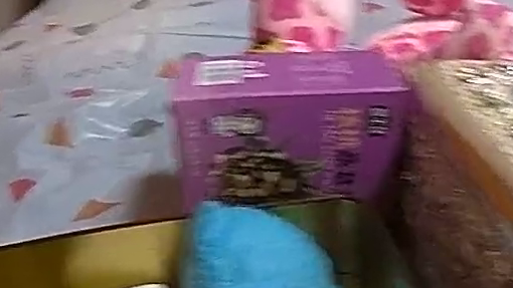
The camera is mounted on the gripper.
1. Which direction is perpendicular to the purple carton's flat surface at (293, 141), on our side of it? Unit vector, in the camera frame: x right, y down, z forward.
(0.03, 0.41, -0.91)
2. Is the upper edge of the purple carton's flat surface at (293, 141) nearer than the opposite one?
Yes.
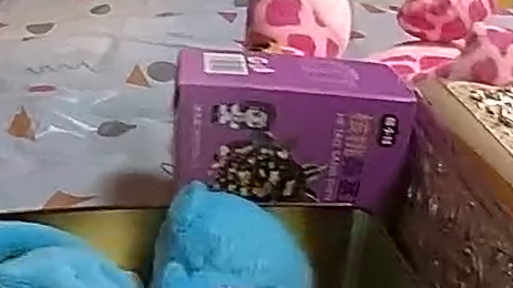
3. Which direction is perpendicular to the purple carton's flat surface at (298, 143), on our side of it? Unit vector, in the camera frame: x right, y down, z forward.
(0.07, 0.37, -0.93)
